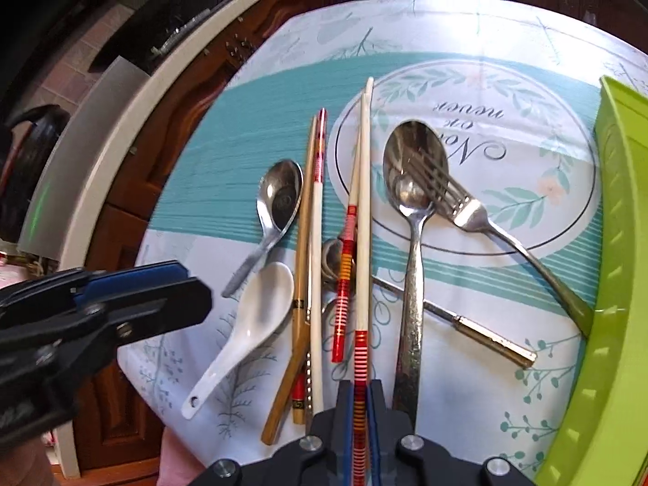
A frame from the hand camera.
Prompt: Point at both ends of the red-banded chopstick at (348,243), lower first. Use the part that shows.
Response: (337,363) and (361,125)

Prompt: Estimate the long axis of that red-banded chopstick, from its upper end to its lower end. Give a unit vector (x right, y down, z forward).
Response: x=-0.11, y=0.88, z=-0.45

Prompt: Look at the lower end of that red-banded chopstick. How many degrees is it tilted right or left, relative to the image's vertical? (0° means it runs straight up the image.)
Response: 6 degrees left

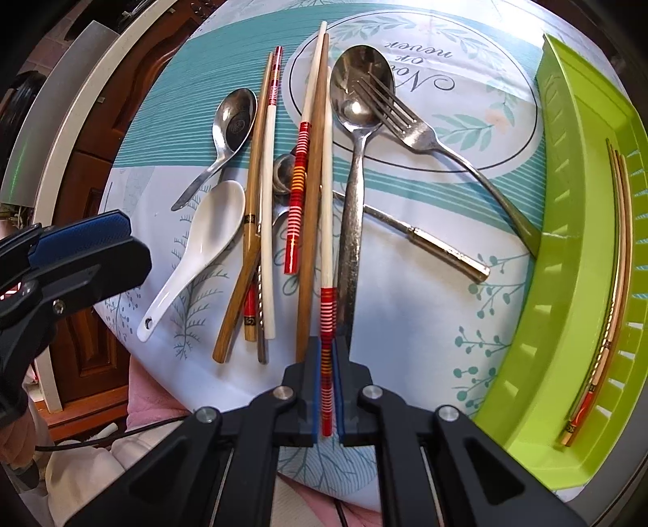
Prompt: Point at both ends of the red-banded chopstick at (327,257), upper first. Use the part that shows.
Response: (327,80) and (326,436)

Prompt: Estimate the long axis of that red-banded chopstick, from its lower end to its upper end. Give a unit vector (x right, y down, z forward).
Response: x=0.00, y=-1.00, z=0.08

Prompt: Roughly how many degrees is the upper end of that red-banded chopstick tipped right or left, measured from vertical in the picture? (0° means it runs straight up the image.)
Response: 0 degrees

